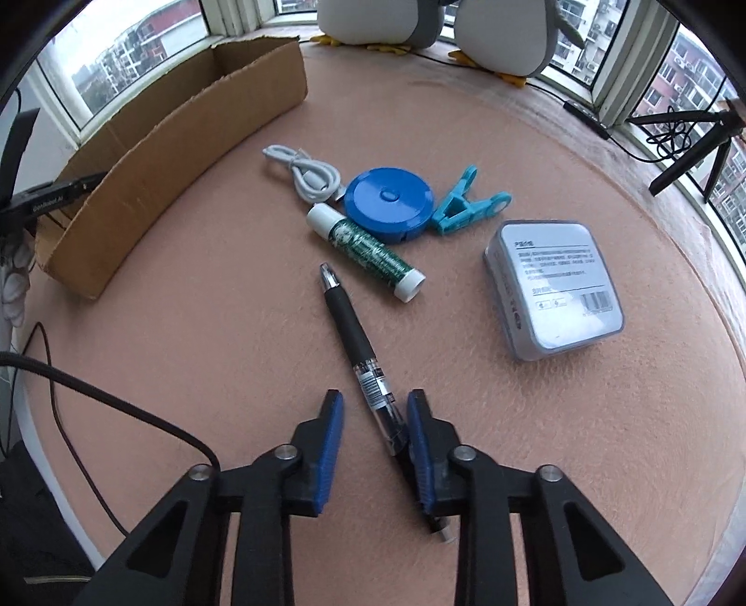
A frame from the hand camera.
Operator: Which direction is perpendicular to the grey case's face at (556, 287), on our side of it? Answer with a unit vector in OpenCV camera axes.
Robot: (-0.03, -0.34, -0.94)
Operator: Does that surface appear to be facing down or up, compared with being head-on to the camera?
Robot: up
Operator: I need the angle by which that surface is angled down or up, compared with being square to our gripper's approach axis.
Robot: up by 31 degrees
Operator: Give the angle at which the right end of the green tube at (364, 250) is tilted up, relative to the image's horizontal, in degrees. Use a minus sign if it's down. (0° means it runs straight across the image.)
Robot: -36
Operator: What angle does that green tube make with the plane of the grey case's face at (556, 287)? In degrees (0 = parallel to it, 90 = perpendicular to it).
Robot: 0 degrees
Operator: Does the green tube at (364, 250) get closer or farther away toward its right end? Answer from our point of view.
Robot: closer
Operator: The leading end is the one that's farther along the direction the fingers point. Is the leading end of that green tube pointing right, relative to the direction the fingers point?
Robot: no
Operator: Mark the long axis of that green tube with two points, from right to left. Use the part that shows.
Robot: (419, 291) and (308, 210)
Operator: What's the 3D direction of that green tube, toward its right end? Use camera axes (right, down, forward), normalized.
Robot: (0.75, 0.61, -0.25)
